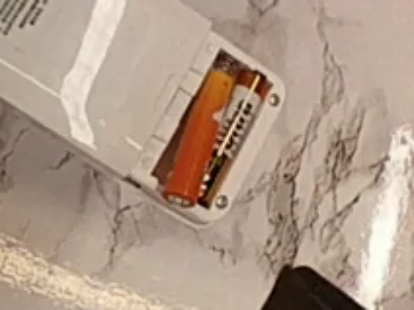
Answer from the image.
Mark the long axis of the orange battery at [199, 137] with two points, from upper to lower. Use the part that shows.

[221, 69] and [176, 204]

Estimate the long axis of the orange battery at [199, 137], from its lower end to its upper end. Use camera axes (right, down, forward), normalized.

(0.30, -0.92, 0.27)

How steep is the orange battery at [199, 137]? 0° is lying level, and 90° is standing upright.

0°

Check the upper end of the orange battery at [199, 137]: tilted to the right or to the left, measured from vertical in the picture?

right

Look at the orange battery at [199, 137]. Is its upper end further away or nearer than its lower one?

further away

